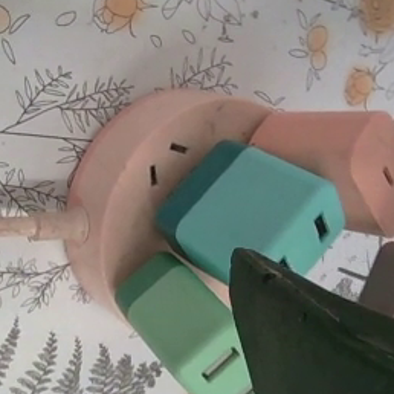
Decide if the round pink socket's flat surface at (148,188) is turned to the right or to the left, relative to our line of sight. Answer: to the right
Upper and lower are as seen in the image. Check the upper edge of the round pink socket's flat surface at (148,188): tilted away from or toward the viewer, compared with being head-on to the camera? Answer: toward the viewer
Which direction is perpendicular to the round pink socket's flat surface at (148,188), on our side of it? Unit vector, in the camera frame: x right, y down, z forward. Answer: [0.61, 0.24, -0.75]
